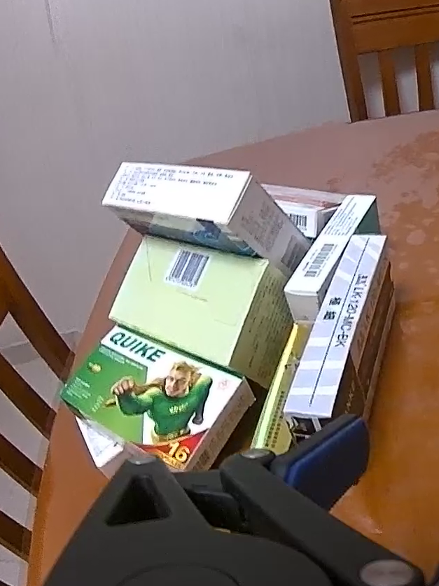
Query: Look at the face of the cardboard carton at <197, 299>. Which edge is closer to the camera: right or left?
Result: Right.
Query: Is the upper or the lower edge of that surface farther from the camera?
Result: Upper.
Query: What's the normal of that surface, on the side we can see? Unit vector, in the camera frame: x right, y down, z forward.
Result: [-0.58, -0.39, -0.71]
